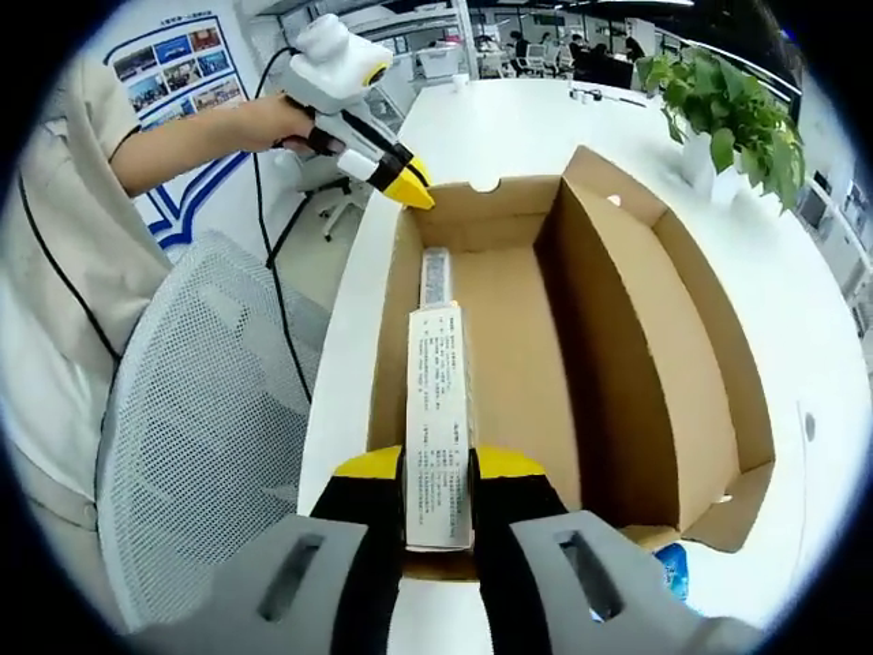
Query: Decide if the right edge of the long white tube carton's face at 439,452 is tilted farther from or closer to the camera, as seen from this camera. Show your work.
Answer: Normal (right, down, forward): x=-0.20, y=-0.51, z=-0.84
Result: closer to the camera
